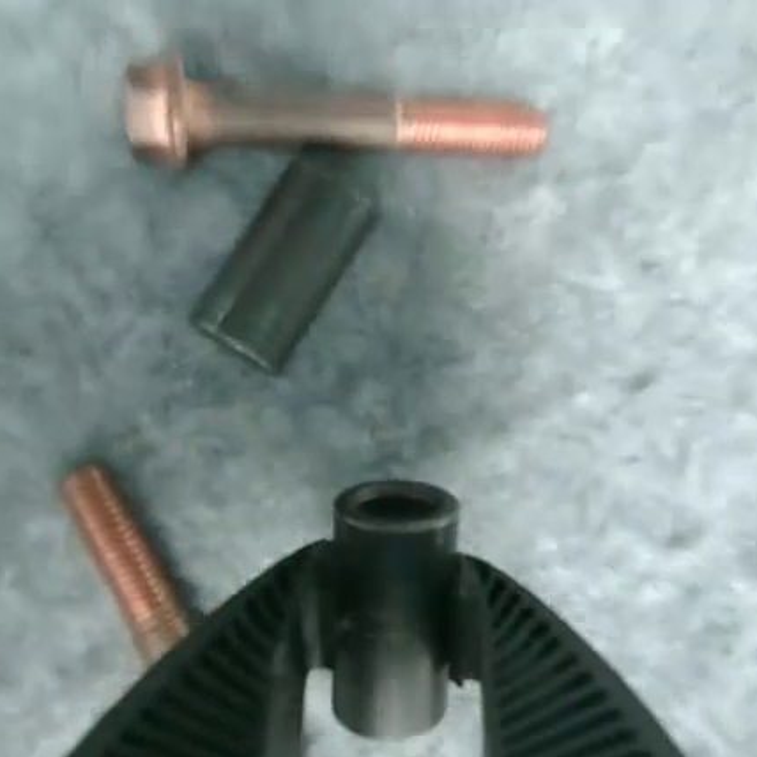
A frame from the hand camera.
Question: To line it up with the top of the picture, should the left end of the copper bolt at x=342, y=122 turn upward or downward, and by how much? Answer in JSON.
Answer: {"turn": "down", "degrees": 3}

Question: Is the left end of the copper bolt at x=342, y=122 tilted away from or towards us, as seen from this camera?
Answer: towards

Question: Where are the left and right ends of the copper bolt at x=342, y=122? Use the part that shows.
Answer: x=124, y=111 and x=546, y=132

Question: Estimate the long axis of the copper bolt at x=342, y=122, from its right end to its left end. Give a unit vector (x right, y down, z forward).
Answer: x=-0.97, y=0.05, z=-0.22

